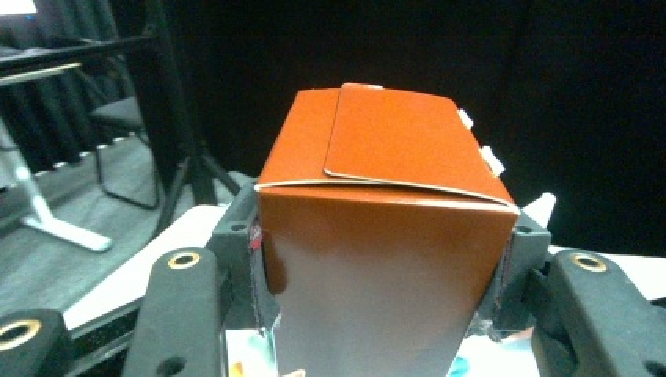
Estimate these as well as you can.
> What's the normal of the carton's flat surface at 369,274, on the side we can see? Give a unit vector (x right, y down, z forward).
[-0.06, 0.50, -0.87]
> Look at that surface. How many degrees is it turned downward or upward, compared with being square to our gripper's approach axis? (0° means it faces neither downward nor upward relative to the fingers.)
12 degrees downward
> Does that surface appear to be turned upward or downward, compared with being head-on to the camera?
downward
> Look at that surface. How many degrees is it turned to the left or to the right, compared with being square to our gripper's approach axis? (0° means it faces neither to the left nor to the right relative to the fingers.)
3 degrees to the left
